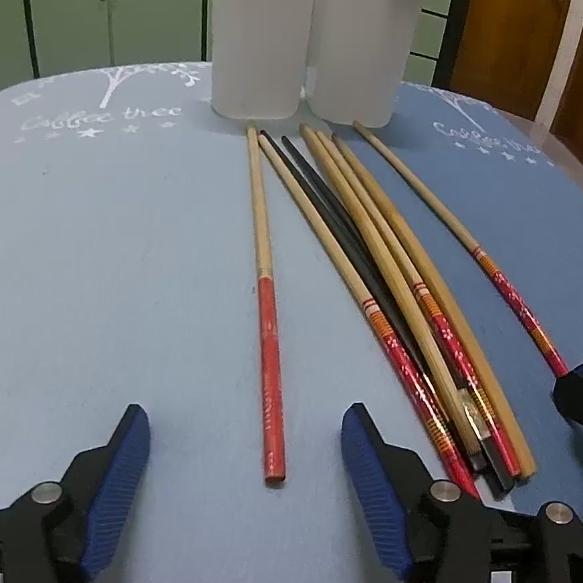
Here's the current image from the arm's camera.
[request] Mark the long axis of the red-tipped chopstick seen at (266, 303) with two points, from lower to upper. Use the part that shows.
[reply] (277, 482) and (252, 125)
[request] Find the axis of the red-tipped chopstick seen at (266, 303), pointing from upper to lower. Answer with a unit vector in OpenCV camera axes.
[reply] x=0.09, y=0.73, z=-0.68
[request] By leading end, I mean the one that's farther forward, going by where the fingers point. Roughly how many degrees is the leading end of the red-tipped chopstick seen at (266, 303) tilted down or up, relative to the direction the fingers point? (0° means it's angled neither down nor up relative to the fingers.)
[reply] Up by 33°.
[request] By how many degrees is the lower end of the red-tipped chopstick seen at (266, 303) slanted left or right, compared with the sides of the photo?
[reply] Right by 4°.
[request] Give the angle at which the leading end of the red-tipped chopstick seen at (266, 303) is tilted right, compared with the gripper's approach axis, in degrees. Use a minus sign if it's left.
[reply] -1
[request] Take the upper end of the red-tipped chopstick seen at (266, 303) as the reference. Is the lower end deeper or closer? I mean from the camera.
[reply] Closer.
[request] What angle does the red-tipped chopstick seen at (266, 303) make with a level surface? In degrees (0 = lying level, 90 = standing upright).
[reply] 1°.
